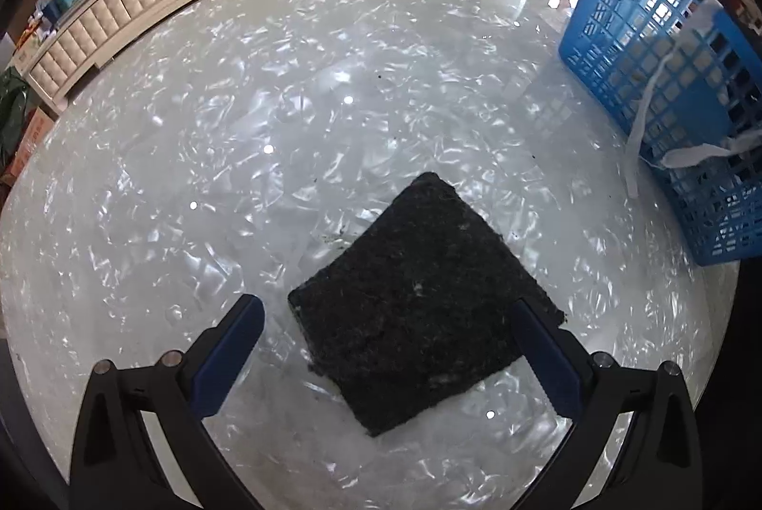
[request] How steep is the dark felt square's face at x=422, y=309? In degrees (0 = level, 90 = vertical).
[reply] 3°.
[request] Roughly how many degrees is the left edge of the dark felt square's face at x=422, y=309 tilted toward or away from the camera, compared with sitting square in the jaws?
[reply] 1° toward the camera.
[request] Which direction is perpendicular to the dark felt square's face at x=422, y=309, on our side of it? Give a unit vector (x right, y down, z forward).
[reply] x=0.02, y=-0.23, z=-0.97
